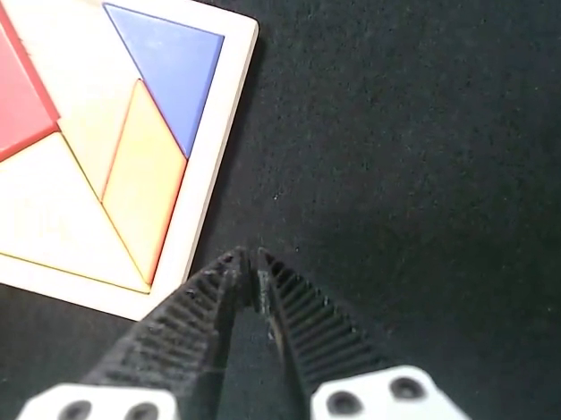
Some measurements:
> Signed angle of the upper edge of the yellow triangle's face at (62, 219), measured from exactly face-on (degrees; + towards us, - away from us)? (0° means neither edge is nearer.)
-1
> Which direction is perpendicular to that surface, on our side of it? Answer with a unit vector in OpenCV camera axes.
[-0.02, -0.03, -1.00]
